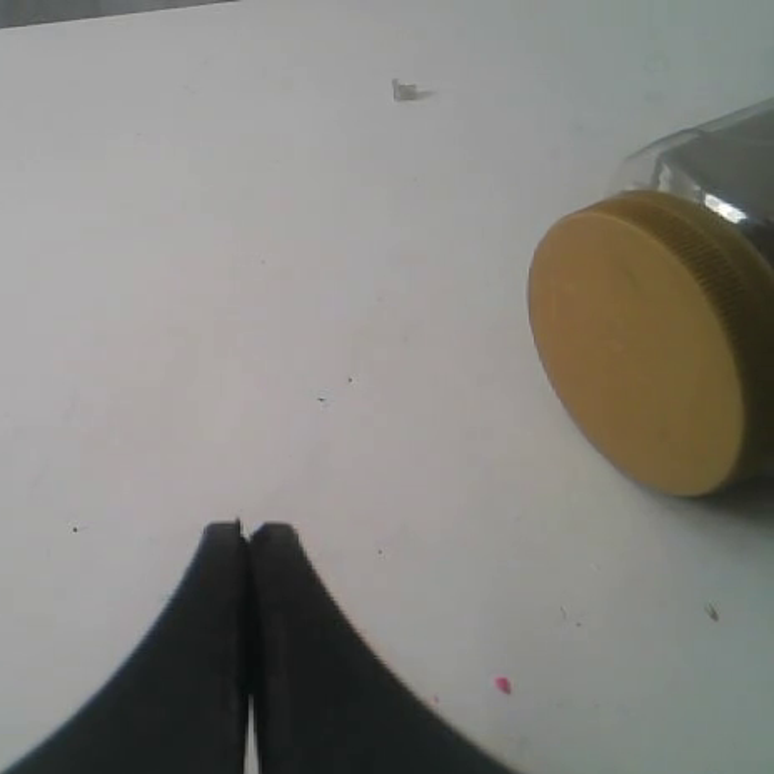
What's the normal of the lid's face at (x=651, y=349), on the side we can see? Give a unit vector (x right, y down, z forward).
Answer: x=-0.87, y=0.31, z=-0.38
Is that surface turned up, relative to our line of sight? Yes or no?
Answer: no
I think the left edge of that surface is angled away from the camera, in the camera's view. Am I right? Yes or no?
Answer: yes
